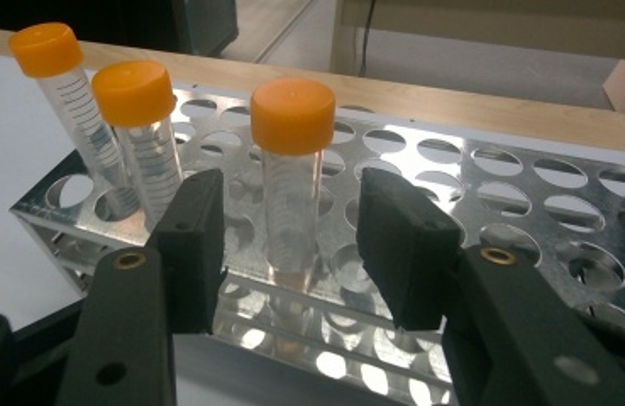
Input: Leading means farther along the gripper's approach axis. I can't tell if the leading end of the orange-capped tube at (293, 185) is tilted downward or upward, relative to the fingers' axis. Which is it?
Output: Down
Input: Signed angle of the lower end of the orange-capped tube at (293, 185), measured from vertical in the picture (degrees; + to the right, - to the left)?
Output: -1
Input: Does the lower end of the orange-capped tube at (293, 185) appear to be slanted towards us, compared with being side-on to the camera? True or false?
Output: False
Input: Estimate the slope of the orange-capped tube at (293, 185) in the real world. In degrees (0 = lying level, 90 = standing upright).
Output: 87°
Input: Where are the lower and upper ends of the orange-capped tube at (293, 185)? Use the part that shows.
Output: (291, 289) and (294, 78)
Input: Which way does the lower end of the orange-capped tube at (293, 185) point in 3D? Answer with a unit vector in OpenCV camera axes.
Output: (-0.05, 0.72, 0.70)
